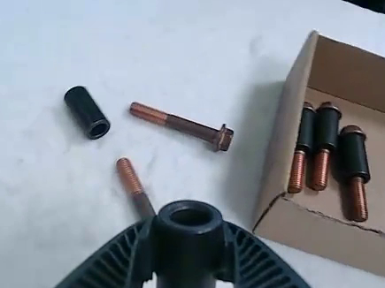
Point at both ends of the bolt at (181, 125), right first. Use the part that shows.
(230, 142) and (130, 107)

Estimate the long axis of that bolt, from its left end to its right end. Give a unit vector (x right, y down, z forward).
x=0.93, y=0.32, z=-0.18

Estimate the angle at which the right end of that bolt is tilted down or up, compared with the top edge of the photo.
Down by 19°.

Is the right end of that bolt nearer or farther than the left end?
Nearer.

